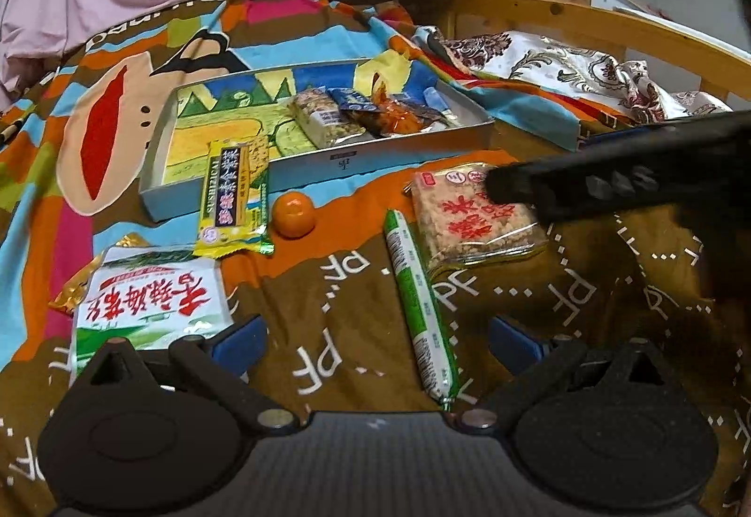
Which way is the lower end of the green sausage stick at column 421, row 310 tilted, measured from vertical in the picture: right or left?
right
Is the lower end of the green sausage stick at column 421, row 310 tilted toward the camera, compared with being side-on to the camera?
yes
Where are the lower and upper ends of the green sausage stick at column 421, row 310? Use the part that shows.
column 450, row 410 and column 390, row 210
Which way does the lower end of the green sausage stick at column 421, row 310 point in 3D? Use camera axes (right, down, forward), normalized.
x=0.14, y=0.68, z=-0.72
